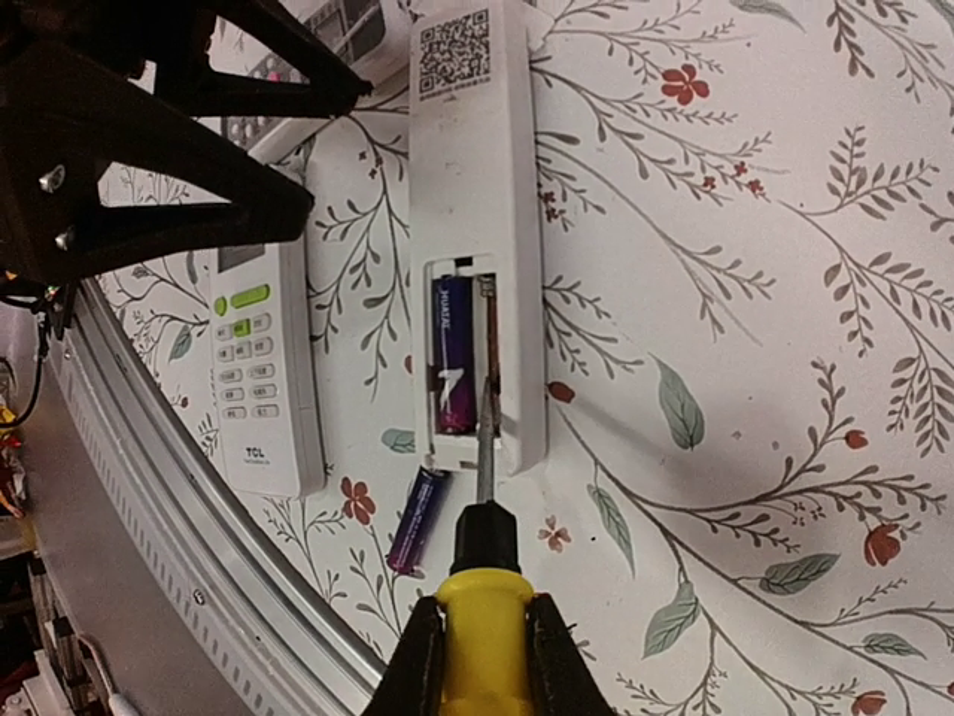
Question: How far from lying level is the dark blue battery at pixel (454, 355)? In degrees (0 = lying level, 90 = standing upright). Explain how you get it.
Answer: Ends: upper (449, 276); lower (459, 433)
Axis, lower to upper (right, down, forward): x=-0.07, y=-1.00, z=-0.06
Up: x=-0.48, y=0.02, z=-0.88
Result: 3°.

